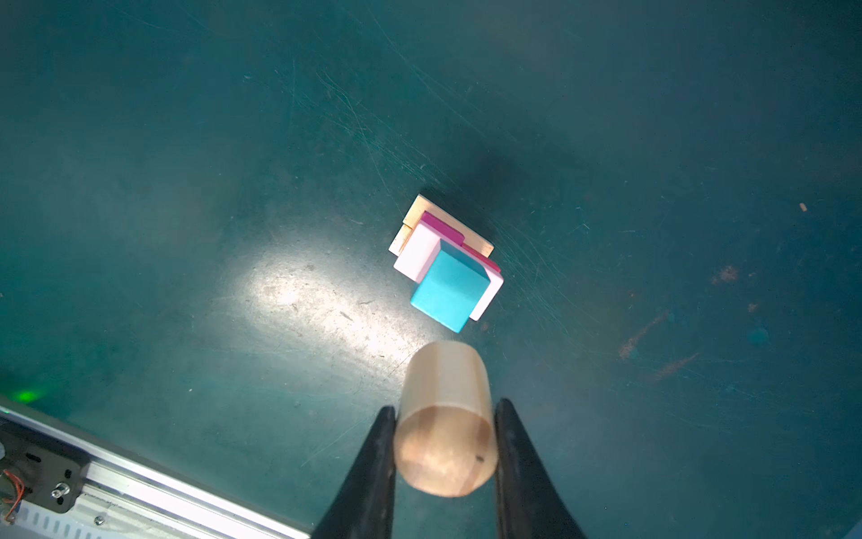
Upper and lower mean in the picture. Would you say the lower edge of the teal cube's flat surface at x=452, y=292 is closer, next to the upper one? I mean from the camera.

No

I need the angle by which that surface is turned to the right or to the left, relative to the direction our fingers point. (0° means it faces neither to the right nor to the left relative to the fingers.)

To the right by 1°

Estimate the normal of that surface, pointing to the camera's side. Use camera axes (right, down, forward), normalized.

(0.02, 0.27, -0.96)

